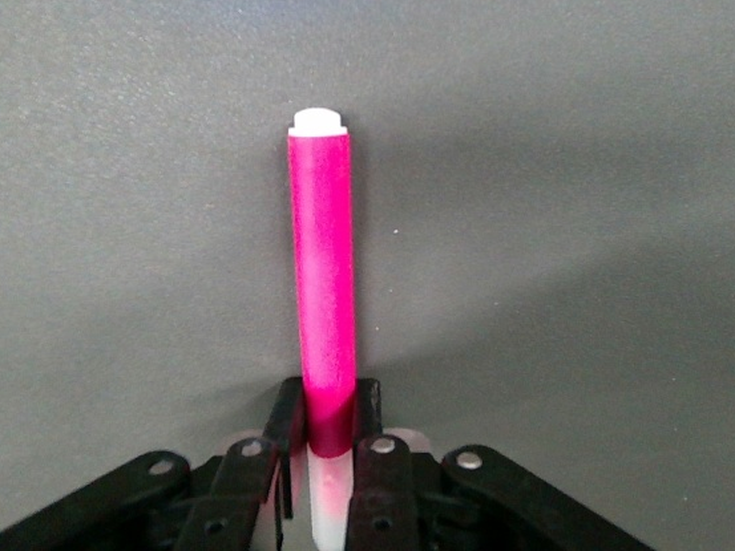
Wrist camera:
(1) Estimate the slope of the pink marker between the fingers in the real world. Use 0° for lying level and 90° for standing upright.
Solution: 4°
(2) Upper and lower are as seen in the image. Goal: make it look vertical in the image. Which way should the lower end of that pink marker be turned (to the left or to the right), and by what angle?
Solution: turn it 2° to the left
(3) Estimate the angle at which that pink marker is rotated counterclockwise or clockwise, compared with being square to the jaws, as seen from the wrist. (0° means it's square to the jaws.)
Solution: 0°
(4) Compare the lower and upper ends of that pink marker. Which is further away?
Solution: the lower end
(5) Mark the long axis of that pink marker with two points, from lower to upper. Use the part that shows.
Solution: (335, 550) and (317, 108)
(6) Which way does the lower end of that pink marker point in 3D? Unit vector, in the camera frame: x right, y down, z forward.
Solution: [0.01, 0.93, 0.37]
